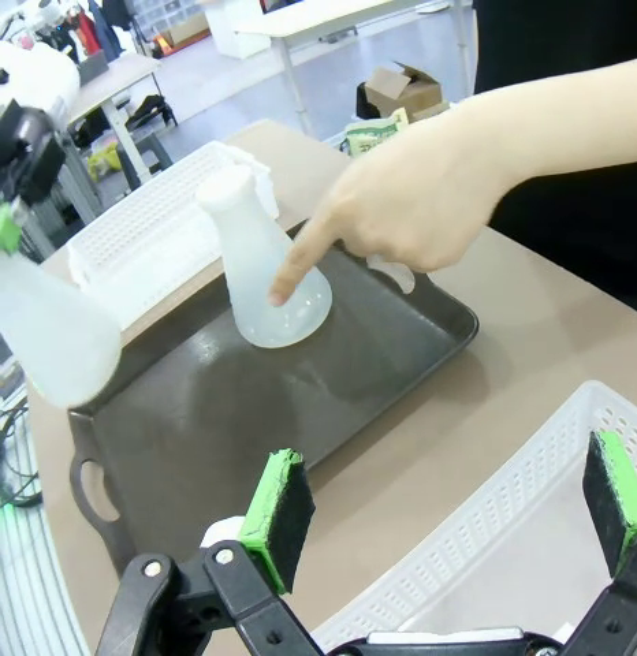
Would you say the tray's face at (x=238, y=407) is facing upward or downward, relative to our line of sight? up
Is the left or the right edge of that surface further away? left
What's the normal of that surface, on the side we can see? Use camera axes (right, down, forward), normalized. (-0.32, -0.64, -0.70)
